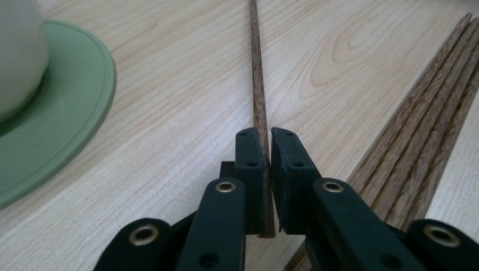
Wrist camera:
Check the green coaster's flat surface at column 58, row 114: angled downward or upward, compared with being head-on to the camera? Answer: up
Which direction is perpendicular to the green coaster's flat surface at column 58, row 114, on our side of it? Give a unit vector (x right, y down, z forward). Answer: (0.03, -0.53, -0.85)
